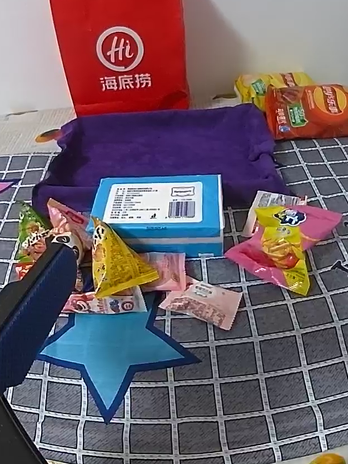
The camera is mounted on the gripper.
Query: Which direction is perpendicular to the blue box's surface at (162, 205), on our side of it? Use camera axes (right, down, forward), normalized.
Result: (-0.11, -0.62, -0.78)
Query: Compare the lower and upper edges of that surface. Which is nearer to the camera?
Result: lower
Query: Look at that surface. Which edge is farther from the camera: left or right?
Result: left
